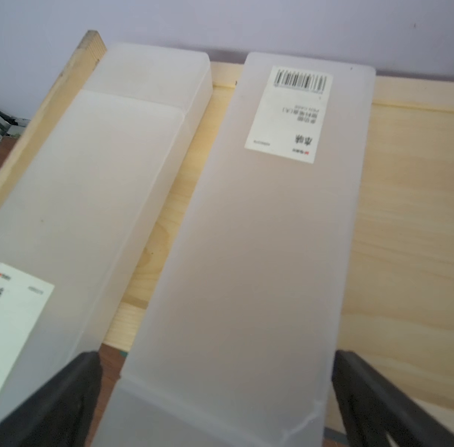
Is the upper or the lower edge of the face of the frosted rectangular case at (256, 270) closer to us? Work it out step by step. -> Normal (right, down, forward): (-0.03, -0.43, -0.90)
Result: the lower edge
